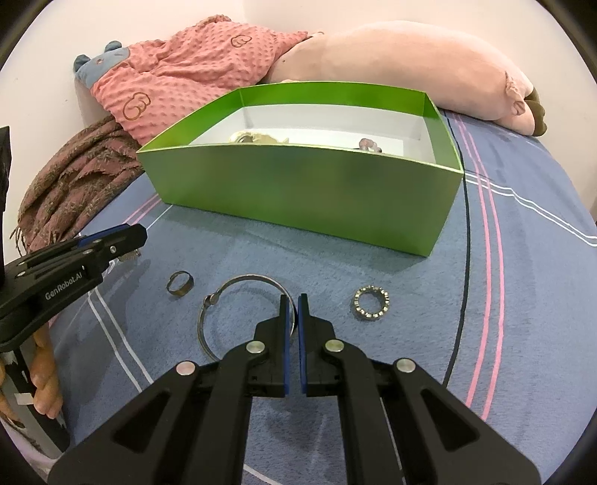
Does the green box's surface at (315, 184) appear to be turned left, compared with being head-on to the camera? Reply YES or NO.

YES

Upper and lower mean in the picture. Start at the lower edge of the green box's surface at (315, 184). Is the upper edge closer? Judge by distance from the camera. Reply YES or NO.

YES

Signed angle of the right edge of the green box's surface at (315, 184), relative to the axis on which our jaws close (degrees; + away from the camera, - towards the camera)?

-22

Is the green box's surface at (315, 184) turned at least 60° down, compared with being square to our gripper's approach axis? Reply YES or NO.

NO

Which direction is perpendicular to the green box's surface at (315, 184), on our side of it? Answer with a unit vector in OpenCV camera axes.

x=-0.36, y=0.74, z=-0.57

